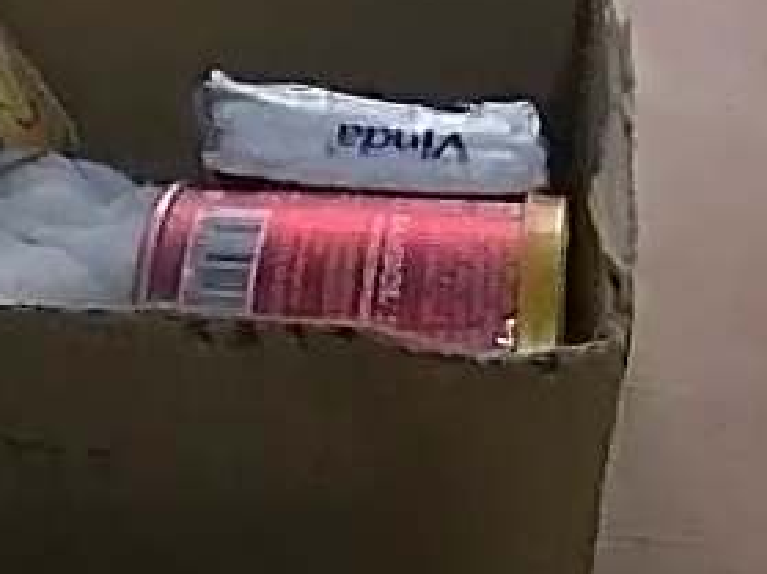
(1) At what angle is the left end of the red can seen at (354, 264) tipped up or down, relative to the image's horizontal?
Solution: Up by 6 deg.
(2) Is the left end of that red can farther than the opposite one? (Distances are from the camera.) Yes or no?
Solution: Yes.
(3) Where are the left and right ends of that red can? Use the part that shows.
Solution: (141, 245) and (566, 286)
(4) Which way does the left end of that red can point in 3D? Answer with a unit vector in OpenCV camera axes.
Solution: [-0.99, -0.10, 0.13]
